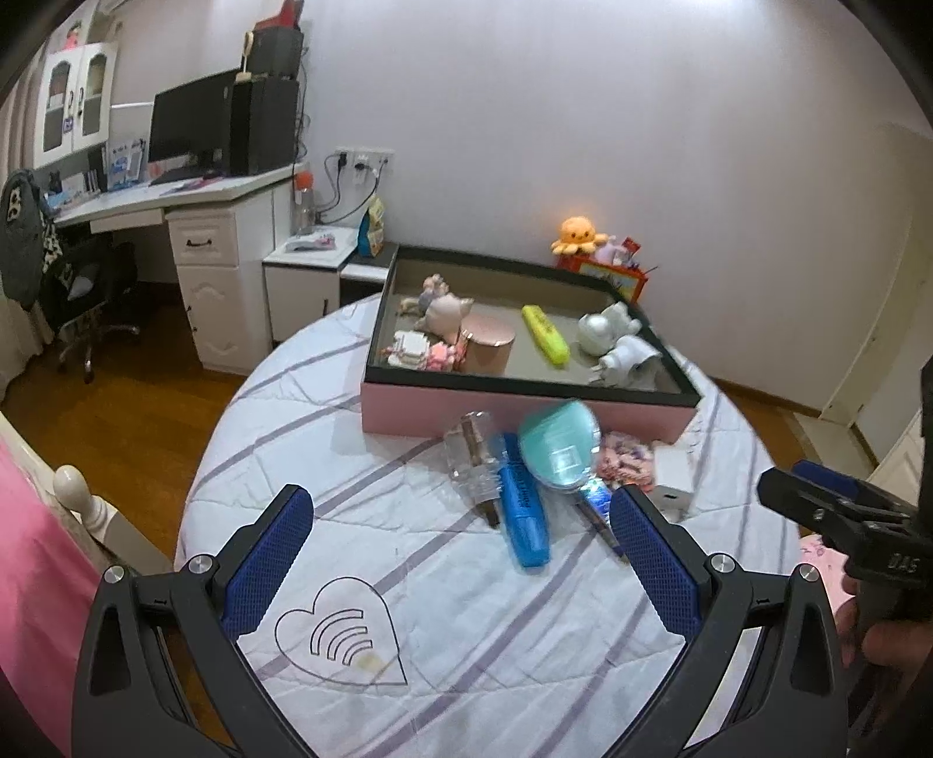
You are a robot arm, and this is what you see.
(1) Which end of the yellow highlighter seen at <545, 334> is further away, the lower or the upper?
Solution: Upper.
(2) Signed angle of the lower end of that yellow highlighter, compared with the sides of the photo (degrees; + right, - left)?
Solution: 34
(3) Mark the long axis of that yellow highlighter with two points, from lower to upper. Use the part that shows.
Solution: <565, 364> and <525, 305>
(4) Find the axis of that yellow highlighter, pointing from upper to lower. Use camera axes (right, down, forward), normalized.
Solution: x=0.20, y=0.64, z=-0.74
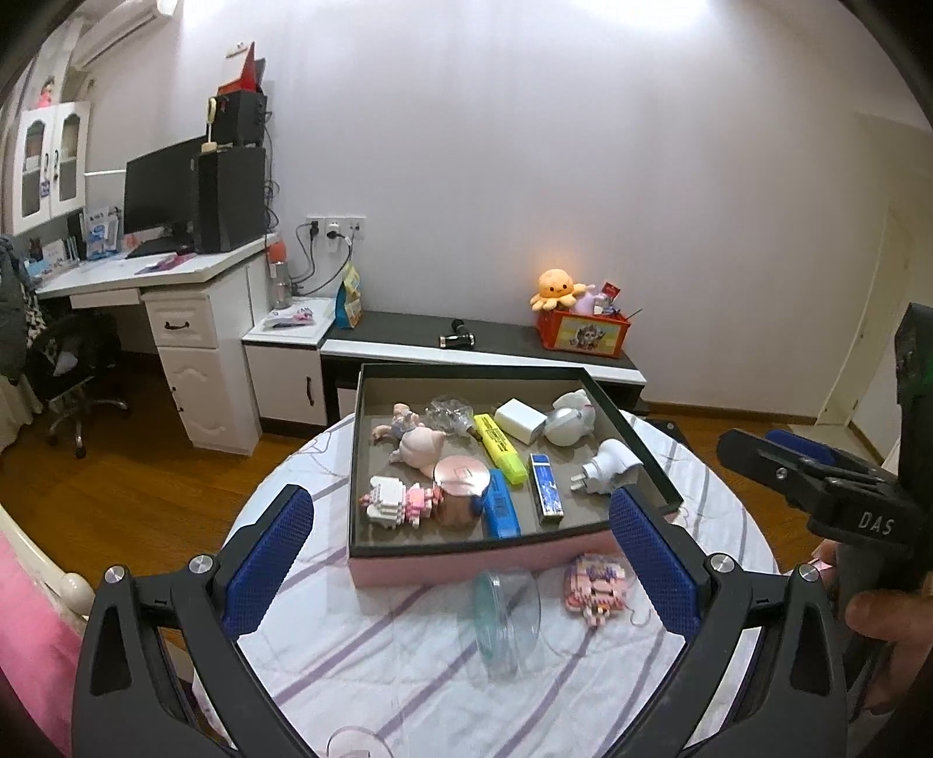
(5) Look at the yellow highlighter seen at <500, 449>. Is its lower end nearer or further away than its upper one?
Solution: Nearer.
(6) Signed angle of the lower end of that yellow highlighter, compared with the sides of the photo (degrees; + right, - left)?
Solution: 32
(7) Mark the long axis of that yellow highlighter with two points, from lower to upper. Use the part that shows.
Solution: <522, 485> and <477, 413>
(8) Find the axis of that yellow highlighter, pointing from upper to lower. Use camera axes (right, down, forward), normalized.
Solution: x=0.34, y=0.51, z=-0.79
